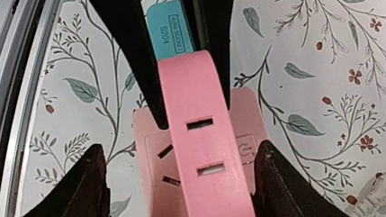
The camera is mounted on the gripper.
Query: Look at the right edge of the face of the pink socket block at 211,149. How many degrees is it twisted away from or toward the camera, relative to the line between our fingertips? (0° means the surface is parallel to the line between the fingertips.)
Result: Toward by 5°.
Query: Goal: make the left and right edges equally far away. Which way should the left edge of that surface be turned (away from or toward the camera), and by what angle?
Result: 0°.
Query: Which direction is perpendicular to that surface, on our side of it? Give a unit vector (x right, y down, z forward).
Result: (-0.05, -0.26, -0.96)
